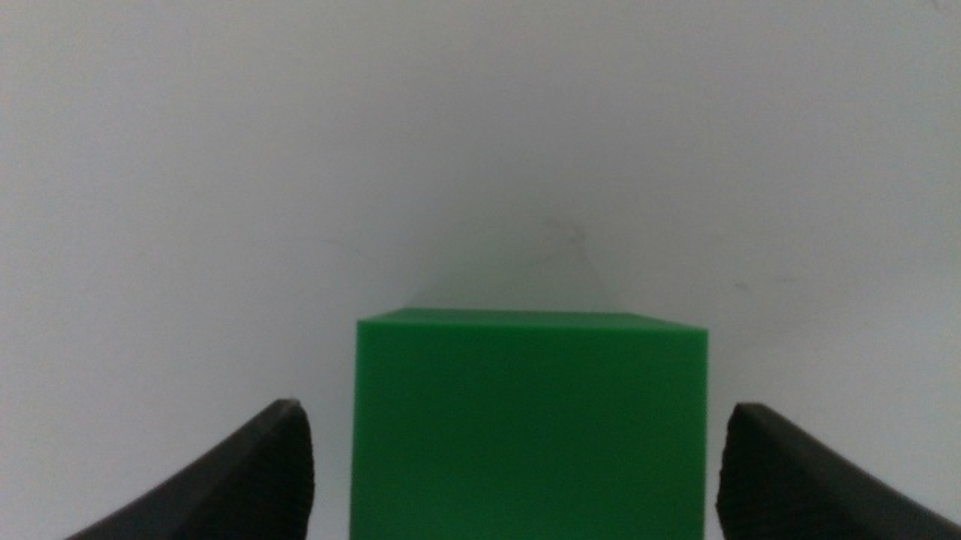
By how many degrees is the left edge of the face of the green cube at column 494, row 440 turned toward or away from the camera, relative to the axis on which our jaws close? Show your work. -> Normal (right, down, forward): [0.03, -0.05, -1.00]
Line between the fingertips: [1.00, 0.01, 0.00]
Result: Toward by 2°.
